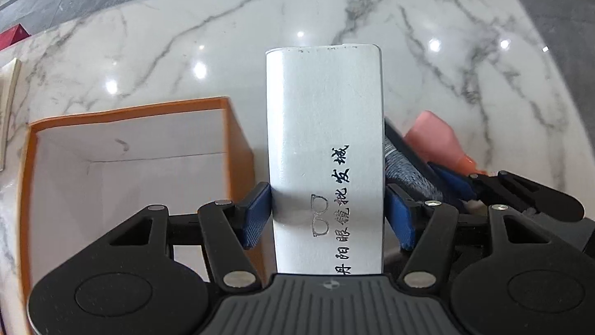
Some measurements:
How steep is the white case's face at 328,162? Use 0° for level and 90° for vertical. 27°
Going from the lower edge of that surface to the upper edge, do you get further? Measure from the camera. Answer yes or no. No
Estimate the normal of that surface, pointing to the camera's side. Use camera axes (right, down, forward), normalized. [-0.18, 0.18, -0.97]
